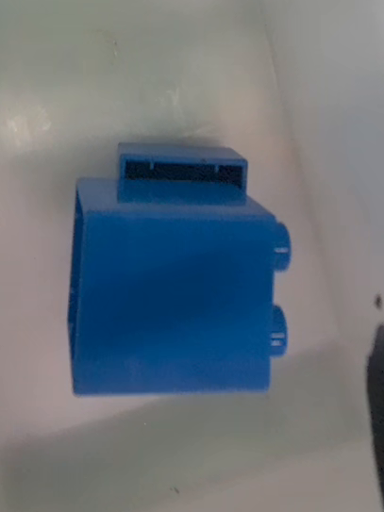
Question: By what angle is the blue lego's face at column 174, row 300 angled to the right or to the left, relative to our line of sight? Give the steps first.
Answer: Normal (right, down, forward): [0.18, 0.29, -0.94]
Result: to the right by 10 deg

